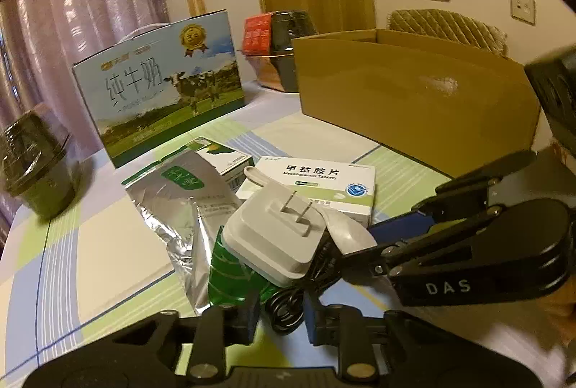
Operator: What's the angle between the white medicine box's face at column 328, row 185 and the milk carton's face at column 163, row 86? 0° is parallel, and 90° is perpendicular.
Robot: 89 degrees
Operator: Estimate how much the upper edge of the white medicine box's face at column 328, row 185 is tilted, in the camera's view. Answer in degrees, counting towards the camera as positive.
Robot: -53
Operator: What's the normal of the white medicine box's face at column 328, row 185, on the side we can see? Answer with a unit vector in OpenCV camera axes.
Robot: [-0.11, -0.77, -0.62]
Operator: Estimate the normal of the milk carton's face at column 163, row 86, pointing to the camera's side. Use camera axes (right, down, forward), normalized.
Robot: [0.61, 0.43, -0.67]
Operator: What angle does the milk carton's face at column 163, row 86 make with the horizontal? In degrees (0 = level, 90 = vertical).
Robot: 90 degrees
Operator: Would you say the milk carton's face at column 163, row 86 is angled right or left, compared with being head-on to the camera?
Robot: right
